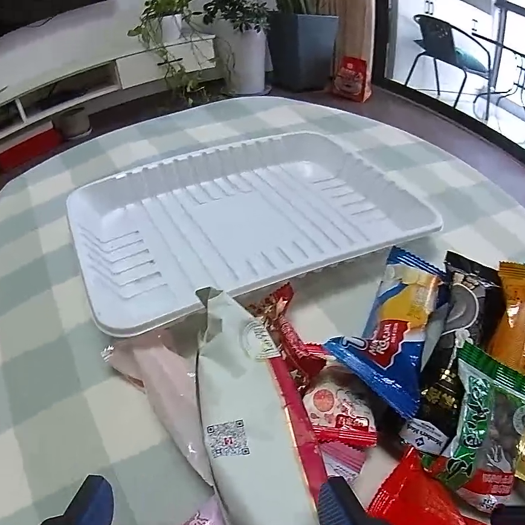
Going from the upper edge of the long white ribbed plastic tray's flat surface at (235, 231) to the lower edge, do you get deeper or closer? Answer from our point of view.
closer
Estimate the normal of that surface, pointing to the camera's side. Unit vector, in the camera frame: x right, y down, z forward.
(0.01, -0.75, -0.66)
